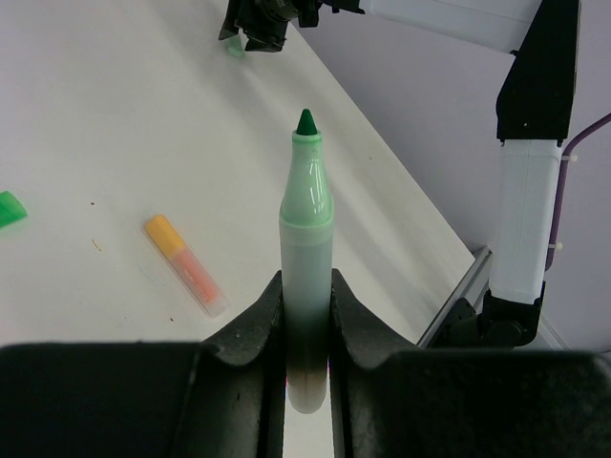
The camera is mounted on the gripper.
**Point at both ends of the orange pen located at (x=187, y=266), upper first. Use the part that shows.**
(x=150, y=219) and (x=222, y=311)

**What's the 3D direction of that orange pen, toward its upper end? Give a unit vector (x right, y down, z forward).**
x=-0.63, y=-0.78, z=0.05

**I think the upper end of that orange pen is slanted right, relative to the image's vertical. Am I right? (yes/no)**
No.

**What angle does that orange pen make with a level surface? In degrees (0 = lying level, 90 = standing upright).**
0 deg.

